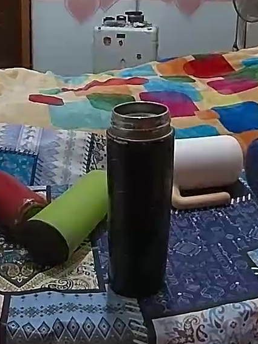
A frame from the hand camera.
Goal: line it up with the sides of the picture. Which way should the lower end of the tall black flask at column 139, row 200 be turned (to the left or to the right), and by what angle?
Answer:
turn it 1 degree right
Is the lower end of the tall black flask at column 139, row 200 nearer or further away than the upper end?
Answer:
further away
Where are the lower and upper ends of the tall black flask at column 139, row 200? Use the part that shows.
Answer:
column 136, row 297 and column 140, row 101
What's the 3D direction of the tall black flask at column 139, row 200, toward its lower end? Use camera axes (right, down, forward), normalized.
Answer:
(0.01, 0.91, 0.42)
